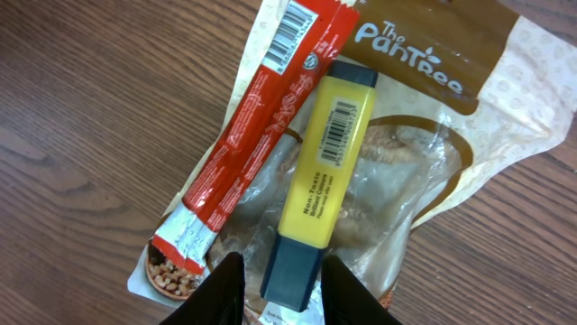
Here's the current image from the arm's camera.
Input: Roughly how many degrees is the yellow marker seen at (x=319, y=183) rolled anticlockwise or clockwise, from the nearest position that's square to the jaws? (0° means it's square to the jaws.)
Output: clockwise by 17°
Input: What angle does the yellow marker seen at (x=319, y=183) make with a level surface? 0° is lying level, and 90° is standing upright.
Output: 6°
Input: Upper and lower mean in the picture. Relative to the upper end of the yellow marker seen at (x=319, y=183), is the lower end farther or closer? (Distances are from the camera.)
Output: farther
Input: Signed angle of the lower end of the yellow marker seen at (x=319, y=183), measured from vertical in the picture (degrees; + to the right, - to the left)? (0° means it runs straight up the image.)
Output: -17
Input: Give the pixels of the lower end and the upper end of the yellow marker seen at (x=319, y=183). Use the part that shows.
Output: (x=281, y=305) and (x=355, y=65)
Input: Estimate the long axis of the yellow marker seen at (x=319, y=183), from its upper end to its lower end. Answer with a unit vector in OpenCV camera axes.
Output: [-0.28, 0.95, 0.09]
